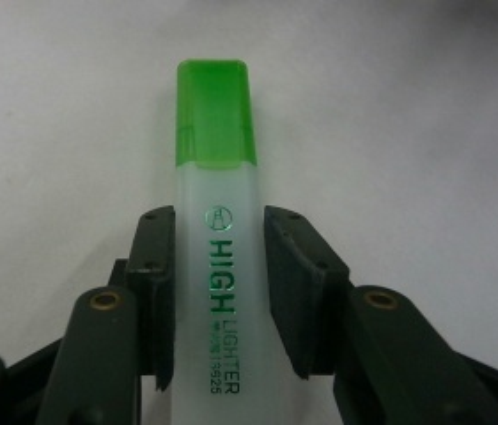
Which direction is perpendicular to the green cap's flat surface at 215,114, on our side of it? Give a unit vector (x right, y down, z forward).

x=0.10, y=-0.38, z=-0.92

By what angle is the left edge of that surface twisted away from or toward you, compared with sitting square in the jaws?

2° away

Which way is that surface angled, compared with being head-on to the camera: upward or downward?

up

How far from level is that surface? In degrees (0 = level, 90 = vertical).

4°

